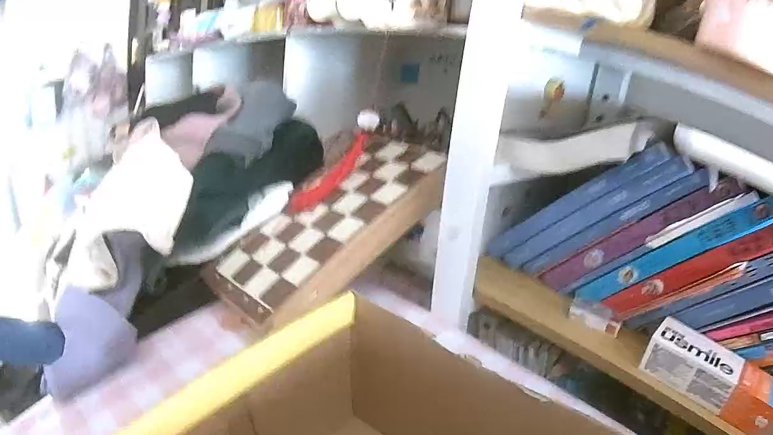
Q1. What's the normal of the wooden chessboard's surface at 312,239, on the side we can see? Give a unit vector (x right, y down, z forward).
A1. (-0.27, -0.75, -0.61)

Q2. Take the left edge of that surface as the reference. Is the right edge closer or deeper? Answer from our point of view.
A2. Closer.

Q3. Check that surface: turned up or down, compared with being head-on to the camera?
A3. Up.

